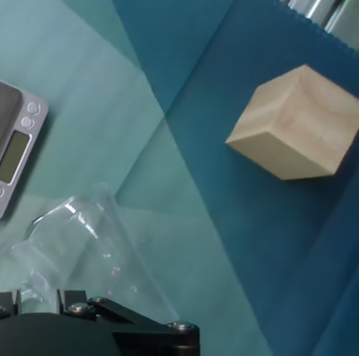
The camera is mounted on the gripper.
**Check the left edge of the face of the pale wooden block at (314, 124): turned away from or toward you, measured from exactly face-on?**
Toward.

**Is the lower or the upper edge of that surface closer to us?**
Lower.

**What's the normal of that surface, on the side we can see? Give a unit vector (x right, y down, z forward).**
[0.35, -0.07, -0.93]

